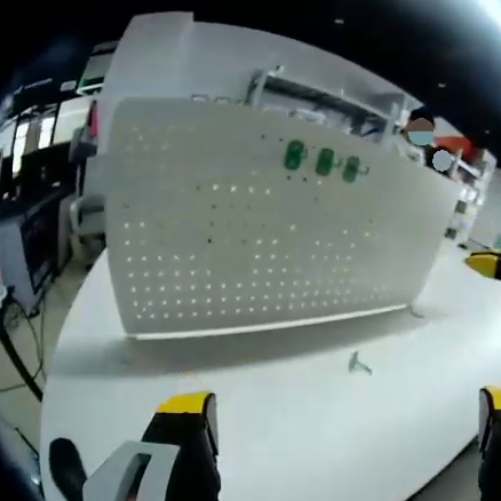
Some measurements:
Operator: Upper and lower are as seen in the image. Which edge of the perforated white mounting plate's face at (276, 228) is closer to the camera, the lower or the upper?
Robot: the upper edge
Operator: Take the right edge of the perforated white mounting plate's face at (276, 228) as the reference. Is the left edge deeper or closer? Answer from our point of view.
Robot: closer
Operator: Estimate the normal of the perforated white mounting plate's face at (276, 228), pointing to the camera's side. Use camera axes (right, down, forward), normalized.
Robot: x=0.21, y=0.41, z=-0.89
